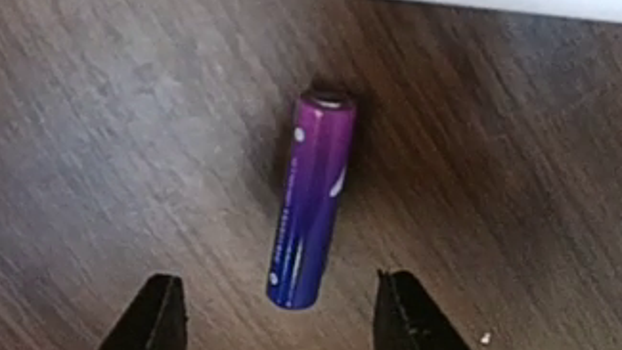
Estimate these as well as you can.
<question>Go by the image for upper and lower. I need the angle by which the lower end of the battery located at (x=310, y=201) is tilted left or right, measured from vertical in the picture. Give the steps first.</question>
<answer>Ends: lower (x=292, y=309); upper (x=326, y=92)
Result: Left by 9°.</answer>
